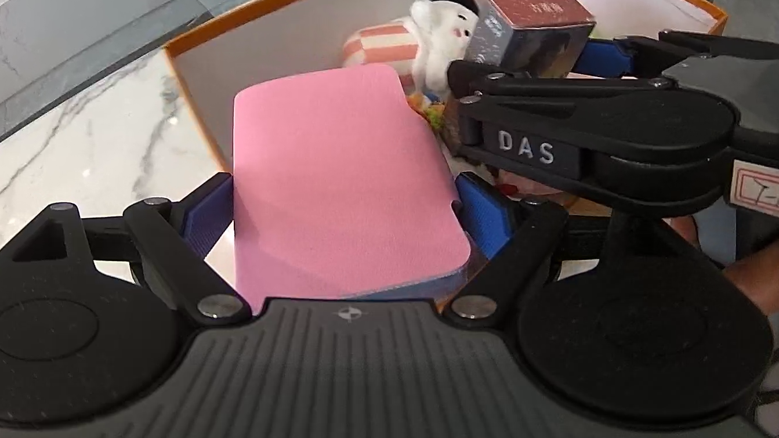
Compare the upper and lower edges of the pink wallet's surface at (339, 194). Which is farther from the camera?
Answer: the upper edge
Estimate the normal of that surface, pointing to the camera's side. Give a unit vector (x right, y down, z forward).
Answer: [0.03, -0.29, -0.96]
